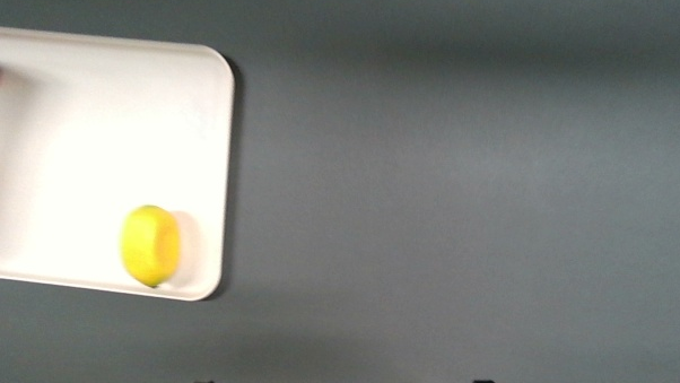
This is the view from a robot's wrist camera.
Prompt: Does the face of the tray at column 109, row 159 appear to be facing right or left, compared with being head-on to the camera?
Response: left

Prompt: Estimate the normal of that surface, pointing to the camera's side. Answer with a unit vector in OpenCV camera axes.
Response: [-0.10, -0.04, -0.99]

